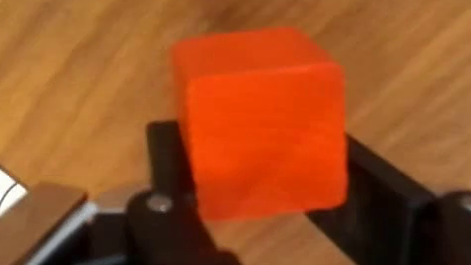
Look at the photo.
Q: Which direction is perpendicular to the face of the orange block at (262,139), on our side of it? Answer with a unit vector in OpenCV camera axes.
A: x=0.23, y=0.29, z=-0.93
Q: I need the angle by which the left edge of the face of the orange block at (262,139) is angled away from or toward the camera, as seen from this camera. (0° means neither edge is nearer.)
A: 16° toward the camera.
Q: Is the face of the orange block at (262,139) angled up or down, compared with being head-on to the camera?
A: Down.
